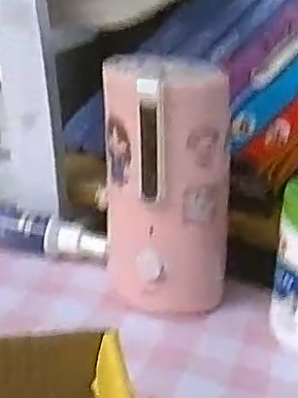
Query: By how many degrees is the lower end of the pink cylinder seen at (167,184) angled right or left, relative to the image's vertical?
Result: Right by 1 deg
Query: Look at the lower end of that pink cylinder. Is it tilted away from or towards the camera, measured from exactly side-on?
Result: Away
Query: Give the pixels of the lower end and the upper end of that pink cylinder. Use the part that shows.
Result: (167,314) and (160,55)
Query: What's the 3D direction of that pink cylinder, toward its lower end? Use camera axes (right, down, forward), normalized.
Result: [-0.01, 0.93, 0.36]
